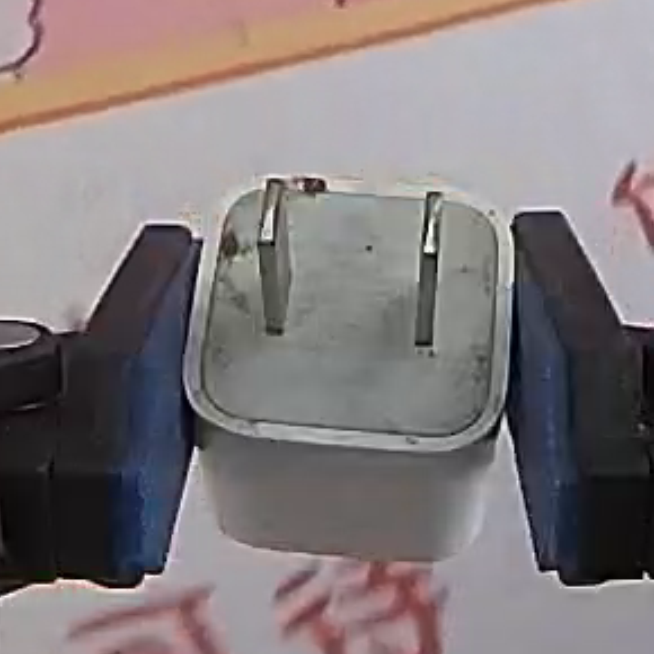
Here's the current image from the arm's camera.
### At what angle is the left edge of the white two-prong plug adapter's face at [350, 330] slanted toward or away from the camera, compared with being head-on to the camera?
Away by 2 degrees.

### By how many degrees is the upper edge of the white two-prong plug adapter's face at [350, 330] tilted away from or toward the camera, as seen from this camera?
Away by 26 degrees.

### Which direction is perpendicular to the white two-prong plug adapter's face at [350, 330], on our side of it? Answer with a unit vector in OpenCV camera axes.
x=-0.05, y=-0.43, z=-0.90

